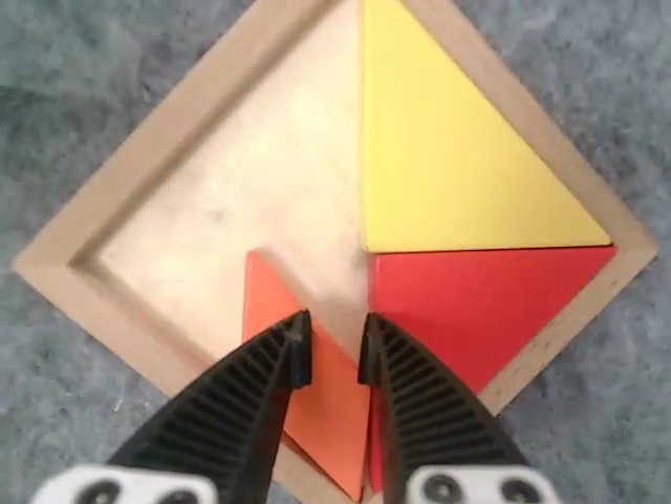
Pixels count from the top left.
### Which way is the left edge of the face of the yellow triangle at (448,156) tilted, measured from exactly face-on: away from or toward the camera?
Toward

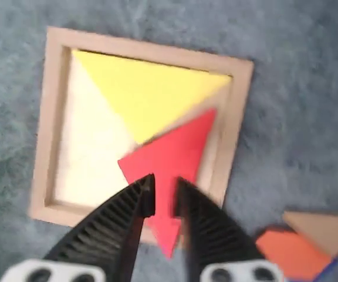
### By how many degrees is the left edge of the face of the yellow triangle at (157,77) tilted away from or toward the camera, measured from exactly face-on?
Away by 9°

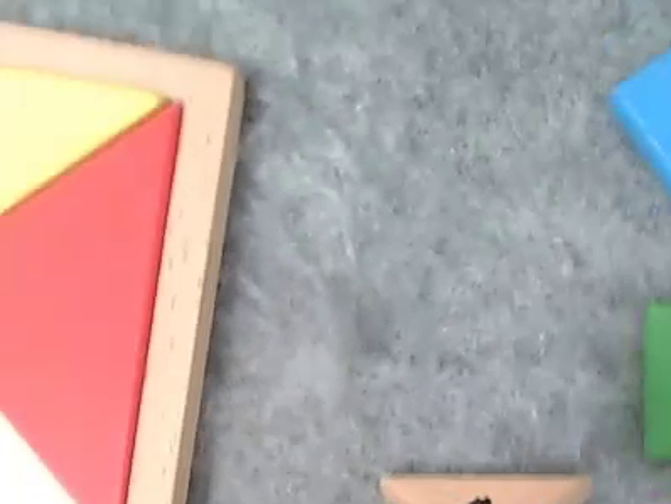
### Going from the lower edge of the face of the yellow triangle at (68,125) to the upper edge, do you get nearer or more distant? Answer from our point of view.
More distant

